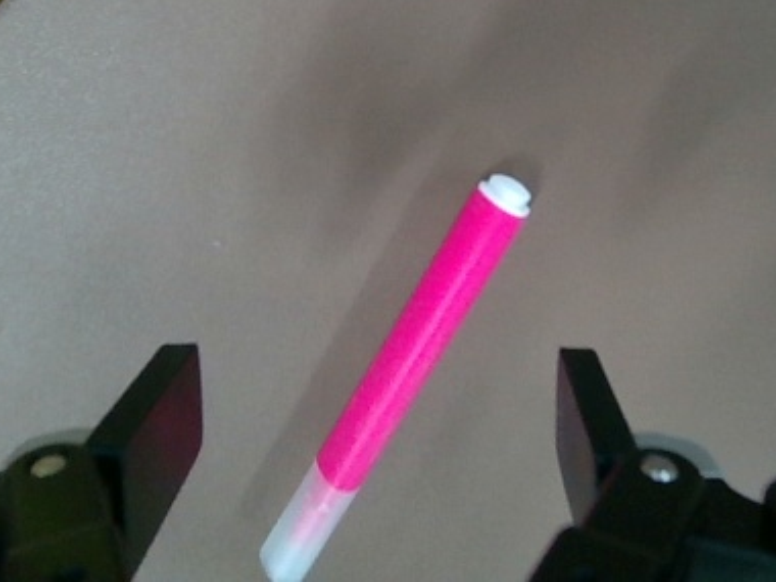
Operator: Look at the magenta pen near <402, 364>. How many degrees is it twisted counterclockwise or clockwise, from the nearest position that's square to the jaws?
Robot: 30 deg clockwise
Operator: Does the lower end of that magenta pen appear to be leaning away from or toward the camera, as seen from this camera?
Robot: Away from the camera
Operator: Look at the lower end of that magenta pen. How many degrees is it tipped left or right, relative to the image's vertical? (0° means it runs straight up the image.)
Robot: 31 deg left
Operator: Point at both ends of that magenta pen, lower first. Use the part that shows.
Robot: <272, 581> and <514, 179>
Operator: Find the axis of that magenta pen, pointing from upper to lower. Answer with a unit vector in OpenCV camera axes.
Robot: (-0.46, 0.78, 0.42)
